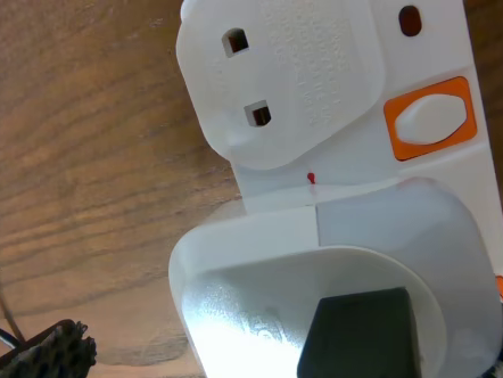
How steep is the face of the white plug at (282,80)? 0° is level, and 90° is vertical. 2 degrees
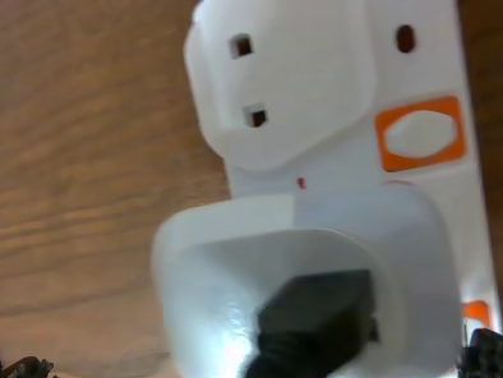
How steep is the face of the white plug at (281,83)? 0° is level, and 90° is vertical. 2 degrees
